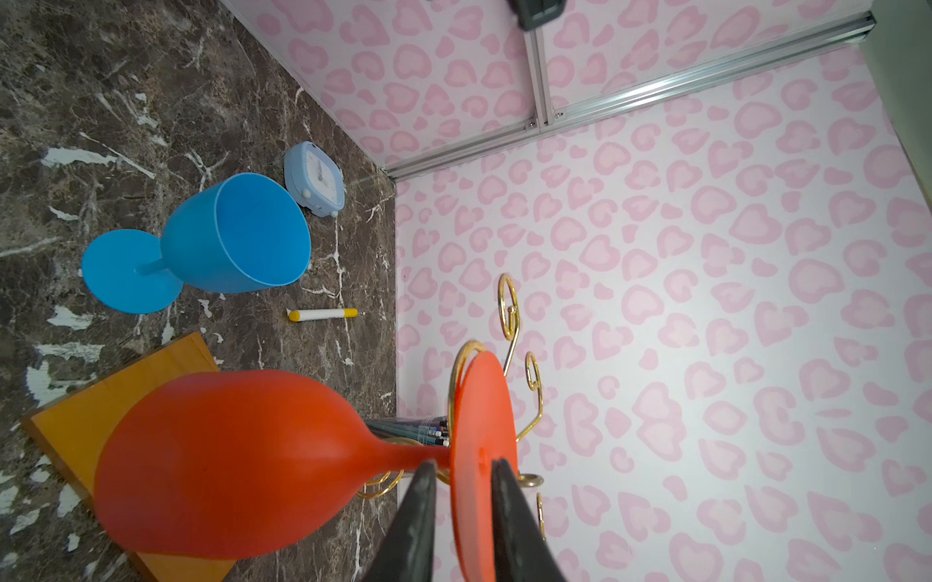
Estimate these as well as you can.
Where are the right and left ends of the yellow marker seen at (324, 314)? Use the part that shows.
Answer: (358, 312) and (289, 315)
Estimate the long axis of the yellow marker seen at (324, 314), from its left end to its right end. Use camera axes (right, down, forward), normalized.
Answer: [0.31, 0.03, 0.95]
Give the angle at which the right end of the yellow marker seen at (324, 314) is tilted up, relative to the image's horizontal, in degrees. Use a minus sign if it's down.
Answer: 3
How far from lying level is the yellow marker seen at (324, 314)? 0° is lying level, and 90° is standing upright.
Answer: 0°
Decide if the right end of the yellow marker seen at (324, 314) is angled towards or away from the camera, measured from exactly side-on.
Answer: away from the camera
